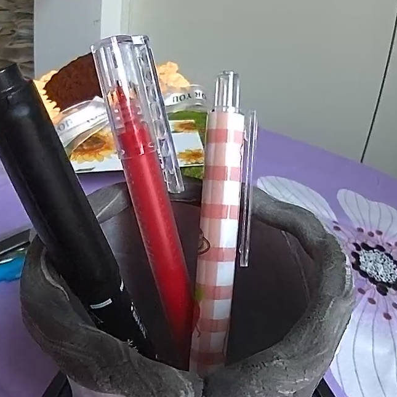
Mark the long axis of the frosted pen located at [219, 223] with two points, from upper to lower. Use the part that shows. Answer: [229, 71] and [207, 375]
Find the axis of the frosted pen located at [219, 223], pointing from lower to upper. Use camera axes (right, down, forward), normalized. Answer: (0.06, -1.00, -0.06)
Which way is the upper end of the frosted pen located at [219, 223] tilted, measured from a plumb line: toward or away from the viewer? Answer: Away from the viewer
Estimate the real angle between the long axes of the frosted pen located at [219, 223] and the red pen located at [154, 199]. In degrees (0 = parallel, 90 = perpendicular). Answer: 14 degrees
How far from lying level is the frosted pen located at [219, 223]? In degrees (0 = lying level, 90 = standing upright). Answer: 65 degrees
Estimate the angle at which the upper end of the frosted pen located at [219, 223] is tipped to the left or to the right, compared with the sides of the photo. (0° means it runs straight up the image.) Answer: 4 degrees to the right
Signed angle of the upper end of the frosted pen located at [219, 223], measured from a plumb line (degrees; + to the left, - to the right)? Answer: 5
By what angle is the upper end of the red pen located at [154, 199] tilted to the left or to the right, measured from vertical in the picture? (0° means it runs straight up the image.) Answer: 12 degrees to the left
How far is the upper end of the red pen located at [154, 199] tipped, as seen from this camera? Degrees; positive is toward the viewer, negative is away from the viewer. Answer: 7
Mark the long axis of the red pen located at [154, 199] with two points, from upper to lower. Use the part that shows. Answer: [121, 35] and [190, 366]
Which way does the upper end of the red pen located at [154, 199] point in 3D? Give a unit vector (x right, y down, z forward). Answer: (-0.18, -0.98, -0.11)
